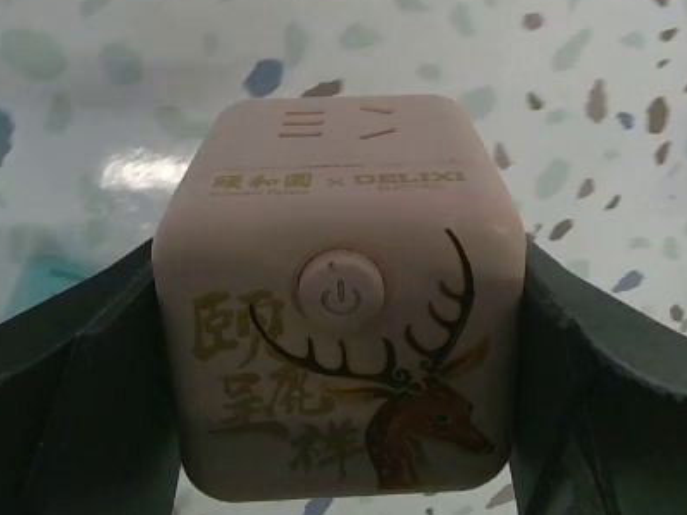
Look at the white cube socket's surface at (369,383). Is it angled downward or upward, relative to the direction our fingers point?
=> upward
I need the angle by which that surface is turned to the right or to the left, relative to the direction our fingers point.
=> to the right by 4 degrees
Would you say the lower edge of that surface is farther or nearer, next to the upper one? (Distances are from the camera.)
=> farther
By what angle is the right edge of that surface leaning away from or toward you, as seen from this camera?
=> away from me by 4 degrees
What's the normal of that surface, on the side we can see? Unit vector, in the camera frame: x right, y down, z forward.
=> [0.02, 0.47, -0.88]
